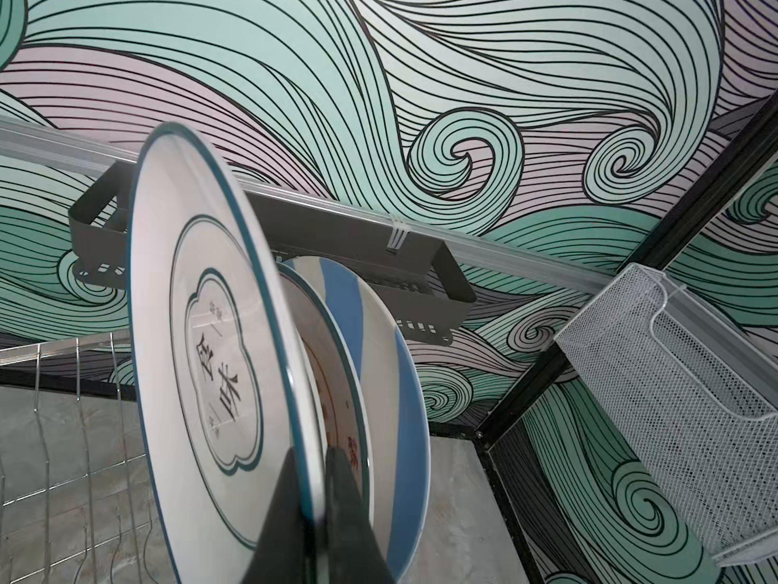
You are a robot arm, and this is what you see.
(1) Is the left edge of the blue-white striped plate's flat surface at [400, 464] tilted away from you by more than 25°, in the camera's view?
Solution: Yes
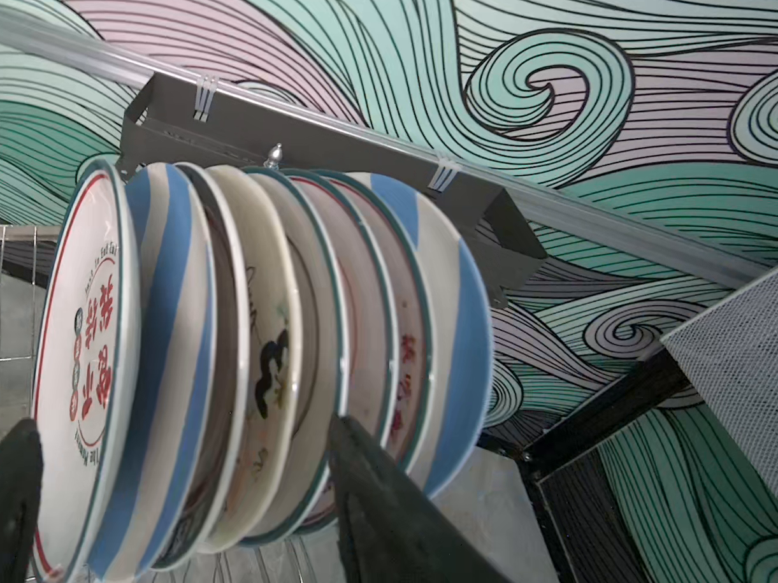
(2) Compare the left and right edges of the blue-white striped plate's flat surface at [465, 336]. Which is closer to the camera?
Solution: Right
